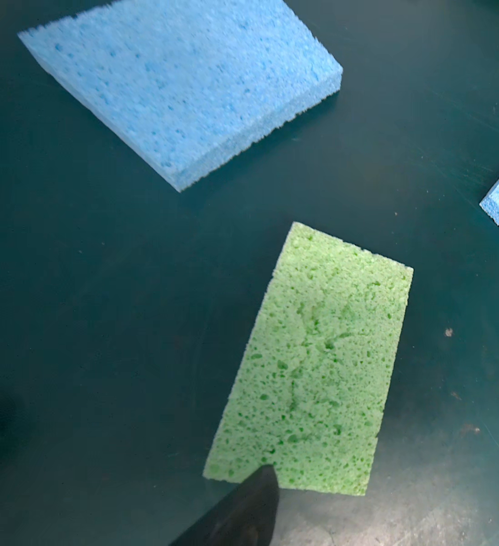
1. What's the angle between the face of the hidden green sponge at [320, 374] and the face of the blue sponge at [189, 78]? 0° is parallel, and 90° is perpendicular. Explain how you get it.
Normal (right, down, forward): x=-0.08, y=-0.27, z=-0.96
Other normal: x=-0.08, y=-0.26, z=-0.96
Result: 0 degrees
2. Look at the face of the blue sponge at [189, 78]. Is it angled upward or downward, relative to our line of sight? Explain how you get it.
Normal (right, down, forward): x=-0.08, y=-0.26, z=-0.96
Result: upward
